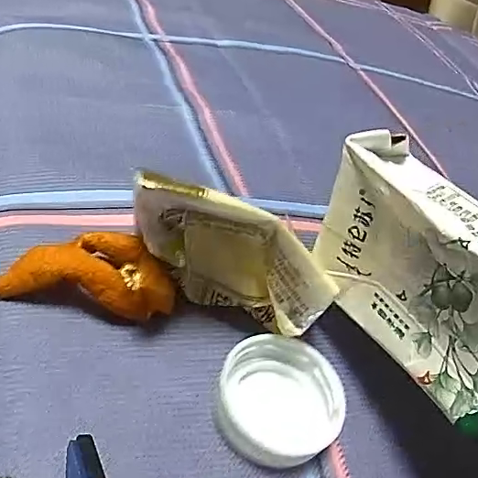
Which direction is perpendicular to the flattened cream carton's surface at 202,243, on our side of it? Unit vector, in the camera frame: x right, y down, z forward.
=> (0.05, 0.61, -0.79)
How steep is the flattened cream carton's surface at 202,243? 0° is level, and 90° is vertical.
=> 86 degrees
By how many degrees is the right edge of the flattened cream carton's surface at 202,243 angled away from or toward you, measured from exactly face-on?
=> 0 degrees
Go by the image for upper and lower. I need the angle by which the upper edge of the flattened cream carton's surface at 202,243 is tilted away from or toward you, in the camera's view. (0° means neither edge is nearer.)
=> toward by 38 degrees
